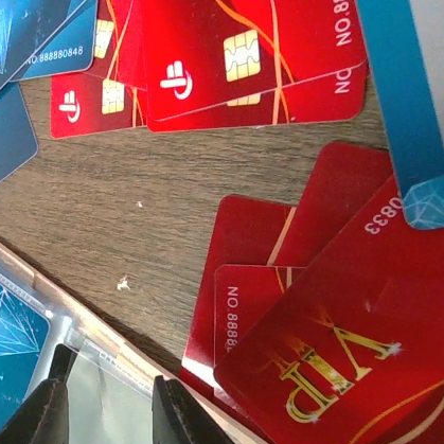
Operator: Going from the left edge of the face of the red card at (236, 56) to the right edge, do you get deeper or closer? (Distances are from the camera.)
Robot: Closer
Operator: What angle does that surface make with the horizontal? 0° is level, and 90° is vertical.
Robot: 1 degree
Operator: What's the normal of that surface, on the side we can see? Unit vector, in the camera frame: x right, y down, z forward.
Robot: x=-0.34, y=0.00, z=-0.94
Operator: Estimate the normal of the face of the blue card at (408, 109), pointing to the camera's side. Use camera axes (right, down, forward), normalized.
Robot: x=-0.38, y=-0.01, z=-0.92
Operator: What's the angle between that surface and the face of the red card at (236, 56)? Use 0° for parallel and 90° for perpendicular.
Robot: 3 degrees
